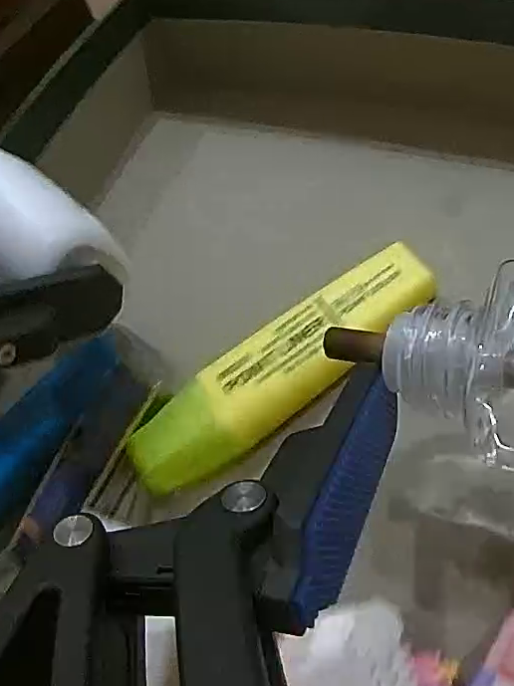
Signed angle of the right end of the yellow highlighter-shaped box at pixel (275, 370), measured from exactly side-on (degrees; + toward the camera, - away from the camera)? 0
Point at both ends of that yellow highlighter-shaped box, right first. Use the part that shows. (414, 248) and (142, 492)
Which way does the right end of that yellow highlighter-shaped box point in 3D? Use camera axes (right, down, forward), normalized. [0.76, -0.65, 0.01]
